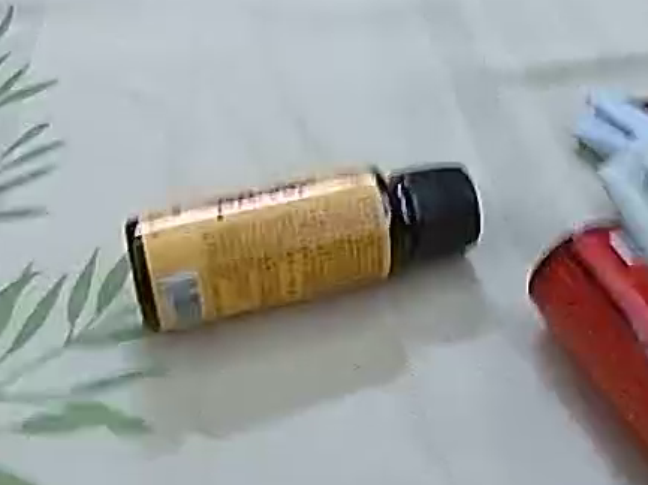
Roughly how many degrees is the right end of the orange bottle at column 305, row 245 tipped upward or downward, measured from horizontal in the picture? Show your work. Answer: Ends: right column 480, row 208; left column 133, row 288
Result: 13 degrees up
